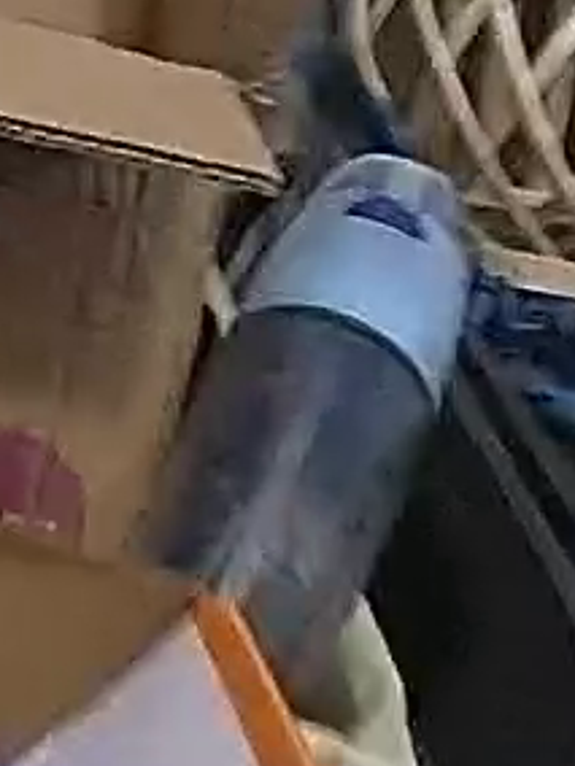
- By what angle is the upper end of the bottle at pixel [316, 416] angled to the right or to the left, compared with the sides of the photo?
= 17 degrees right
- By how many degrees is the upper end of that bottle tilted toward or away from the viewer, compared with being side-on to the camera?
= 29 degrees away
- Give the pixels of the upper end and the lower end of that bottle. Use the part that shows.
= [397, 153] and [233, 679]
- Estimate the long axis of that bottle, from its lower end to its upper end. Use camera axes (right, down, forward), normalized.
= [0.27, -0.83, 0.48]
